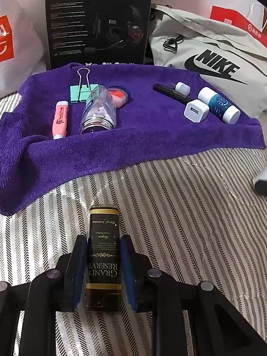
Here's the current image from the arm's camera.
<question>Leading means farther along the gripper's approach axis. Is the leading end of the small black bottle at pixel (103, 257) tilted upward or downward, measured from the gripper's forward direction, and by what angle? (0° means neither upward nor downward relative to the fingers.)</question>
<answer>47° up</answer>
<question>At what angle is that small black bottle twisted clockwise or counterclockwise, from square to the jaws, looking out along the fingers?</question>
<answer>1° CW</answer>
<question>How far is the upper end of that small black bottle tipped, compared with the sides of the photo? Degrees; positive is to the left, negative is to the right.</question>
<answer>0</answer>
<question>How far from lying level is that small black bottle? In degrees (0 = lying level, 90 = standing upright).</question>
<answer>4°</answer>
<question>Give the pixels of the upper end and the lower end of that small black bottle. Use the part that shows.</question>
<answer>(103, 203) and (103, 311)</answer>
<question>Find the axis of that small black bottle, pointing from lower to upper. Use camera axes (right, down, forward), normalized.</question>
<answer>x=-0.08, y=-0.84, z=0.54</answer>
